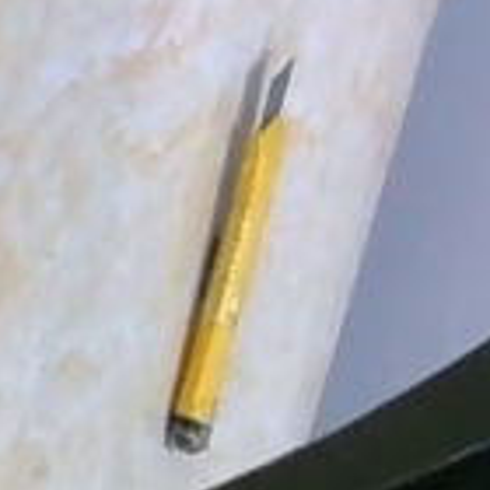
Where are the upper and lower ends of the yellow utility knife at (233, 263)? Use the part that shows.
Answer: (290, 61) and (180, 449)
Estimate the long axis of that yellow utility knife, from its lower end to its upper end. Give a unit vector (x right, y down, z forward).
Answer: x=0.20, y=-0.97, z=-0.09
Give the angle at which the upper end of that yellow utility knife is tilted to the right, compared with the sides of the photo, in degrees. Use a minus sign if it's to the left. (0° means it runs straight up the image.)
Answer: 16
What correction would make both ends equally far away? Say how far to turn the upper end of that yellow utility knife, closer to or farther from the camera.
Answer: turn it 6 degrees farther from the camera
